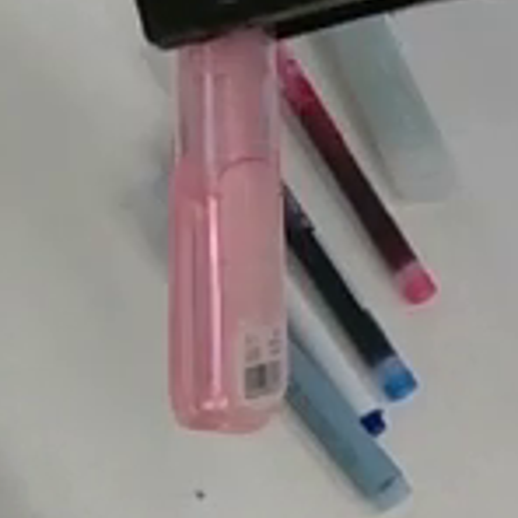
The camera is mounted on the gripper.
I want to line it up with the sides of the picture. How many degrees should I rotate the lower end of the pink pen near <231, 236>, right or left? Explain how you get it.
Ends: lower <238, 432>; upper <225, 31>
Result: Turn it 2 degrees left.
